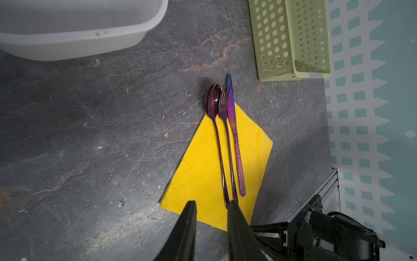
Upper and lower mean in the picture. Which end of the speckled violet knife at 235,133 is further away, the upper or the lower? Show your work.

Ends: upper 227,74; lower 243,196
Axis, lower to upper (right, down, forward): [-0.16, -0.98, -0.13]
Result: Lower

